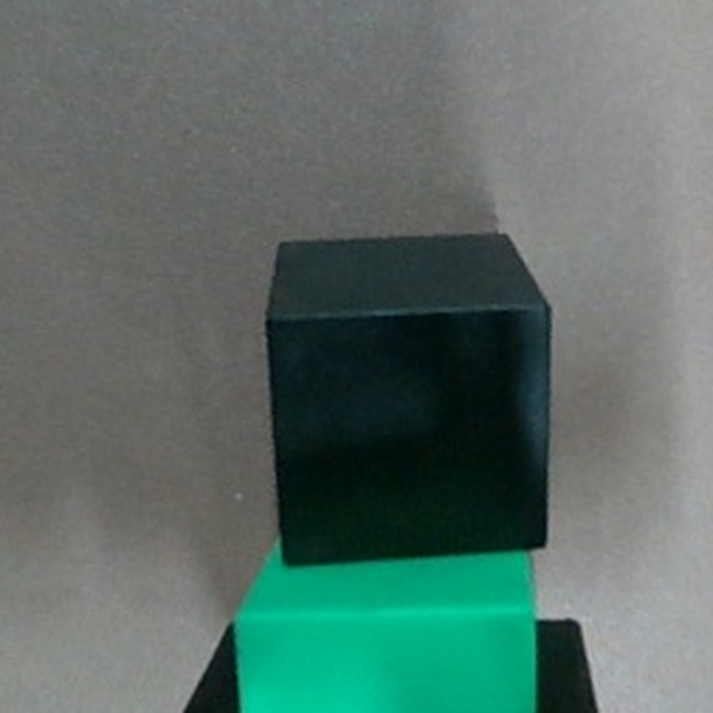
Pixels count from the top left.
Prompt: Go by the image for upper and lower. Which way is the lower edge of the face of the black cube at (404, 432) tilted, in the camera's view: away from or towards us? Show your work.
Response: Normal (right, down, forward): x=-0.03, y=0.30, z=-0.95
Result: Away

